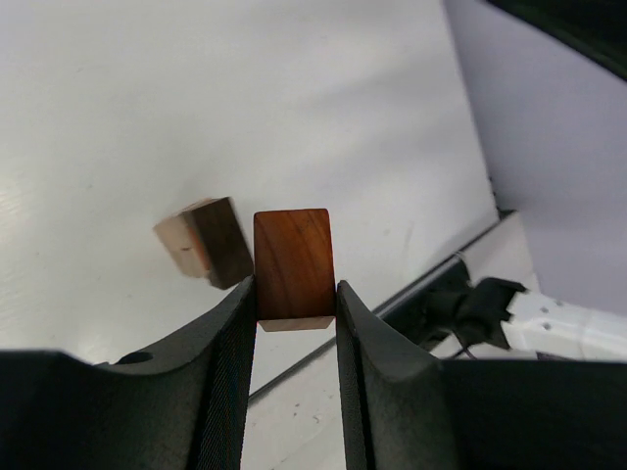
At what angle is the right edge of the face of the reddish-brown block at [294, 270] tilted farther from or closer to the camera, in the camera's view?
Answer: 0°
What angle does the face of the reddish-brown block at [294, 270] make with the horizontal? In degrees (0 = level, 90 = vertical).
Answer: 31°
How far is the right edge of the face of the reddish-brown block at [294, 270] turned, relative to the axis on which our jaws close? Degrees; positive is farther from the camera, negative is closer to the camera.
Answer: 3
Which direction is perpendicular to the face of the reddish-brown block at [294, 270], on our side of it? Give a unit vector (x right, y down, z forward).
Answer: [0.05, -0.21, -0.98]
